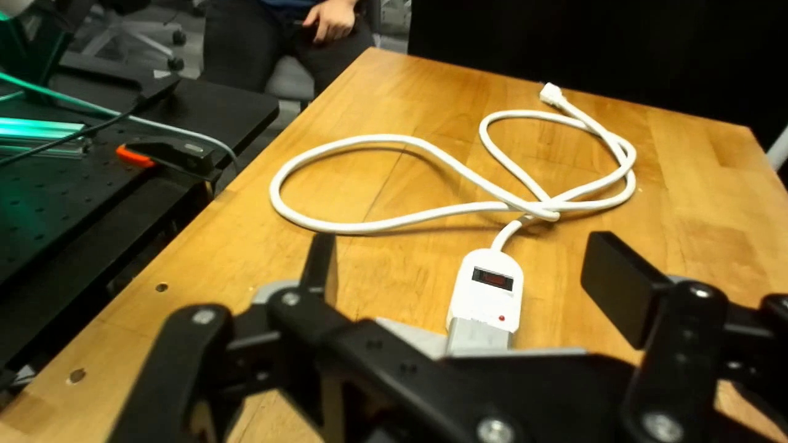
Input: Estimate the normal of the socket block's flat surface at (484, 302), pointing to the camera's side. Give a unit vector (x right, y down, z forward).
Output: (0.05, -0.74, -0.67)
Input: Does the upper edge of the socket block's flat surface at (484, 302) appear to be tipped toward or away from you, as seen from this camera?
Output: Away.
